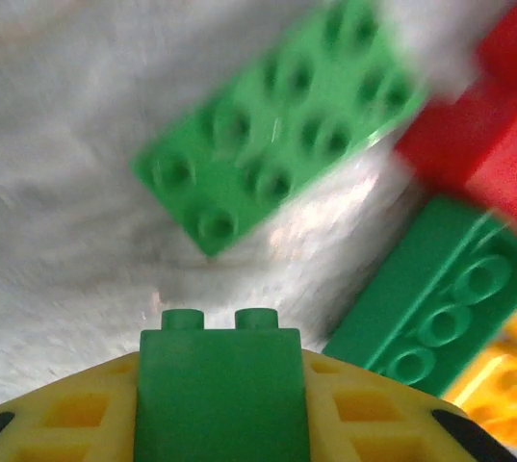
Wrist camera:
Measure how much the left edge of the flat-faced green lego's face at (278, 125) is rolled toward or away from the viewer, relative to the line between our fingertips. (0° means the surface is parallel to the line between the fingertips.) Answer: 7 deg toward
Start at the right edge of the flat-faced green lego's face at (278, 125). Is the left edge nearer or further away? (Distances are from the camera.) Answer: nearer
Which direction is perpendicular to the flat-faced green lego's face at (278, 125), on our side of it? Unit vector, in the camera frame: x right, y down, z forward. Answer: x=0.22, y=0.34, z=-0.91
